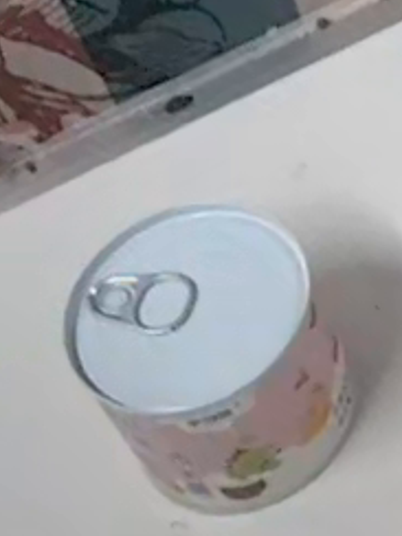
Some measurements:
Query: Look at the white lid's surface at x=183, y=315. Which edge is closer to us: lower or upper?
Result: Lower.
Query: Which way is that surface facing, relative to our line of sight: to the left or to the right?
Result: Left.
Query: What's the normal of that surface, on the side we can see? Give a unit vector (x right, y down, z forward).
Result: x=-0.33, y=-0.57, z=-0.75
